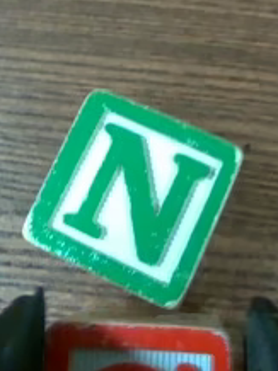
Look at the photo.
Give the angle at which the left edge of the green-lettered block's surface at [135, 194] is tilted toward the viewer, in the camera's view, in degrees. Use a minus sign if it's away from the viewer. -5
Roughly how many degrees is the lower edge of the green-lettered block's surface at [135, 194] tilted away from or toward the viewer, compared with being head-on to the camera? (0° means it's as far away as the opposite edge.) Toward by 8°.
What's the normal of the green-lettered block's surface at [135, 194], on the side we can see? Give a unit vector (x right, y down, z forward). [-0.08, -0.15, -0.99]
